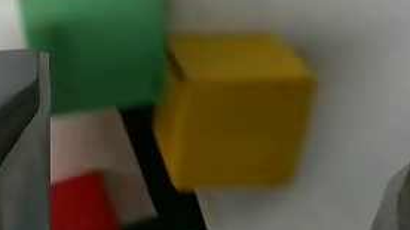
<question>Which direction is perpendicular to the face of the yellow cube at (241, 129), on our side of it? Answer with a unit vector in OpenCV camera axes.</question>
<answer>(0.26, 0.45, -0.85)</answer>
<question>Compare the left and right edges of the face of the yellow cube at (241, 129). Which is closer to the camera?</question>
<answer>Left</answer>
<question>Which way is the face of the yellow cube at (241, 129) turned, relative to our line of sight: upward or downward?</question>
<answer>Down</answer>
